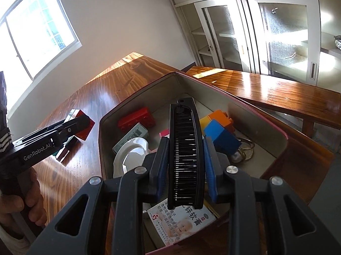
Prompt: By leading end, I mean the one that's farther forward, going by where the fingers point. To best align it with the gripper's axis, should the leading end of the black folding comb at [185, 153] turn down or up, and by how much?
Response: turn it down by 32 deg

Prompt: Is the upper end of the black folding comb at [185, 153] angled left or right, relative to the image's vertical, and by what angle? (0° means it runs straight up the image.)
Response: left by 1 deg

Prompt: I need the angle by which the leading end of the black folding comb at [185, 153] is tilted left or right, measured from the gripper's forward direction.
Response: left by 2 deg

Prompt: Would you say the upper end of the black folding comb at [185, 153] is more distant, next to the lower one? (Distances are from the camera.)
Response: yep

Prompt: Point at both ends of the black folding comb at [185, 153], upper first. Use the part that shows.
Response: [184, 97] and [187, 209]

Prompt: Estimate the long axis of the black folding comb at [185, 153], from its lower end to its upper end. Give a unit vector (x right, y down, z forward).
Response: x=0.04, y=-0.83, z=0.55

